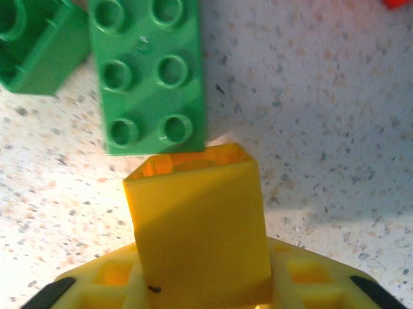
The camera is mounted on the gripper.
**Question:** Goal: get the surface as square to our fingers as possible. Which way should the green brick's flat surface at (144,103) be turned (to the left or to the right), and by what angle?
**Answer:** Turn it 4 degrees to the right.

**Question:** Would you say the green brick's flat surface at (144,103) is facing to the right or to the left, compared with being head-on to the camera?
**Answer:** To the left.

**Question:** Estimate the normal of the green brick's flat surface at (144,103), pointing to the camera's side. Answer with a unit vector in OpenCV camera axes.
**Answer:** (-0.09, 0.20, -0.98)

